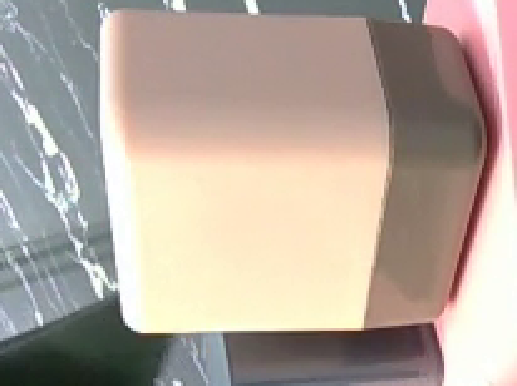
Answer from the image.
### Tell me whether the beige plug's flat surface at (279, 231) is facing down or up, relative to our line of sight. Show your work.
Normal (right, down, forward): (0.05, 0.68, -0.73)
Result: Down.

